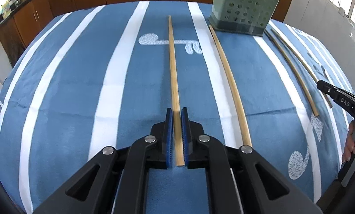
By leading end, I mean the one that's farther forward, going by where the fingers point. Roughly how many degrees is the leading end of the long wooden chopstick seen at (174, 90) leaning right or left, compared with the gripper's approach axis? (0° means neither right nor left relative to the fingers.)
4 degrees left
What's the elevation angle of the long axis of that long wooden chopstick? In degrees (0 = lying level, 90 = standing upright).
1 degree
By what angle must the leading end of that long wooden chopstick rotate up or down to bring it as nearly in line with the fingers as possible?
turn it 34 degrees down
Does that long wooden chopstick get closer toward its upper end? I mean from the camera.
nope
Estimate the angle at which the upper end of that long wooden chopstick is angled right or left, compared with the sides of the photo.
4 degrees left
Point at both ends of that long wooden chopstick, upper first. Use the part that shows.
(169, 15) and (180, 166)
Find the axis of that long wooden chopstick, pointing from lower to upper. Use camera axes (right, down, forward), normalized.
x=-0.07, y=-0.88, z=0.48
